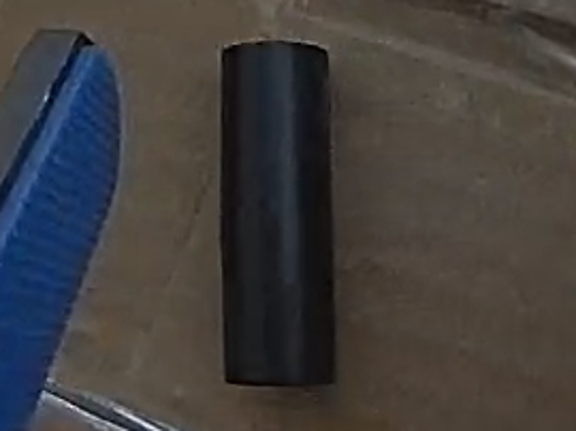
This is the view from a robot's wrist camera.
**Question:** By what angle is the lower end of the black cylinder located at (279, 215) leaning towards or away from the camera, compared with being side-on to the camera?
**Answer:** 6 deg towards.

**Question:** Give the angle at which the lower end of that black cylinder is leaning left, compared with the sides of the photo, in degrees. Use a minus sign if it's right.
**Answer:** 0

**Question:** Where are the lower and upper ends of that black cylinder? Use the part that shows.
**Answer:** (280, 389) and (279, 39)

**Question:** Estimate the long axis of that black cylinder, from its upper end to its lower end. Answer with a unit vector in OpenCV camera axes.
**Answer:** x=0.00, y=0.99, z=-0.10

